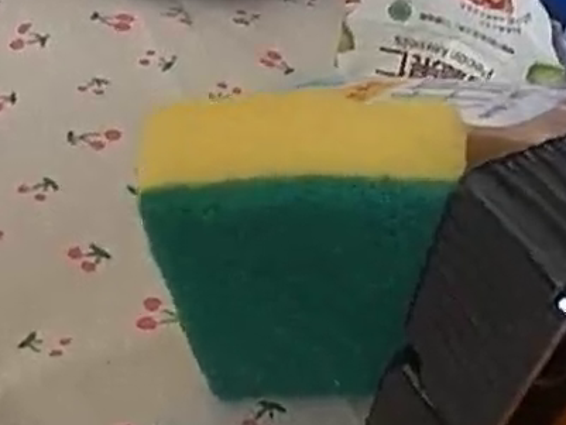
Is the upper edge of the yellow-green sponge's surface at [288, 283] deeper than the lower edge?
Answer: No
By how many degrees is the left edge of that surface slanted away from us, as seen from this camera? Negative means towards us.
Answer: -1
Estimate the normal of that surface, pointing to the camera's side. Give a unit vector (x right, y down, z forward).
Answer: x=0.01, y=0.80, z=-0.60
